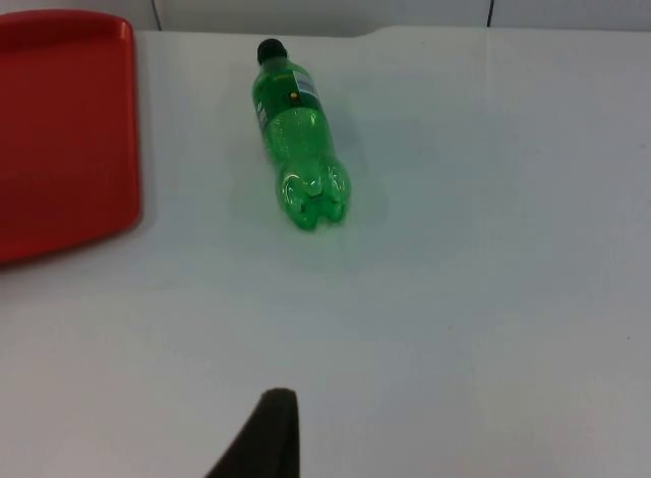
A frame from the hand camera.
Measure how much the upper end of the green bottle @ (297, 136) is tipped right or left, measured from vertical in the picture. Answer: left by 16 degrees
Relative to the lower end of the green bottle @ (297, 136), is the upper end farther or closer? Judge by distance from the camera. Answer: farther
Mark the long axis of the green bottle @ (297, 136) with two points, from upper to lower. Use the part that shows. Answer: (269, 39) and (322, 226)
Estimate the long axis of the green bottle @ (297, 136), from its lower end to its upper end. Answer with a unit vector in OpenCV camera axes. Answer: [-0.22, -0.78, 0.58]
